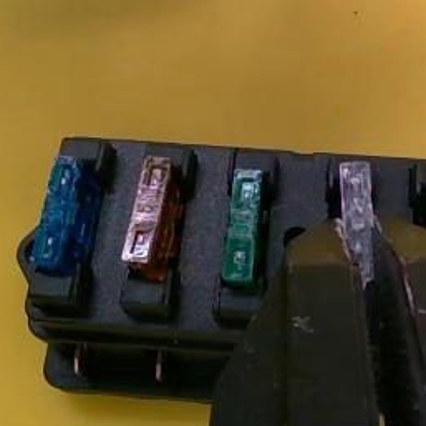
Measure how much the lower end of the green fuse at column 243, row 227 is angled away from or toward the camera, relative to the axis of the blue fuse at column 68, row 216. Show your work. Ends: lower column 237, row 286; upper column 249, row 169
Axis, upper to lower (right, down, forward): (-0.11, 0.93, -0.35)
Other ends: lower column 57, row 275; upper column 78, row 158
Other axis, upper to lower: (-0.06, 0.91, -0.42)
Result: away from the camera by 4°
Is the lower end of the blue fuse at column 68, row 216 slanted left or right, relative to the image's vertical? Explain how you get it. Ends: lower column 57, row 275; upper column 78, row 158
Result: left
